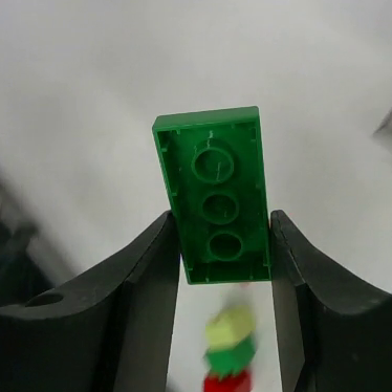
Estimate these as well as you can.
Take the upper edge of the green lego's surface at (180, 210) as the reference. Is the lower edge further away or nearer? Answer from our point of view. Further away
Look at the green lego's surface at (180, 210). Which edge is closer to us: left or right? The right edge
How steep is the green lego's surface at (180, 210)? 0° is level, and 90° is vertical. 34°
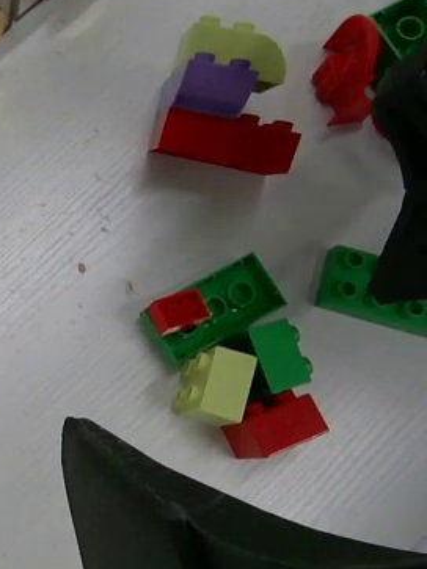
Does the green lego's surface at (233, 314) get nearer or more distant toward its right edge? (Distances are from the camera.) More distant
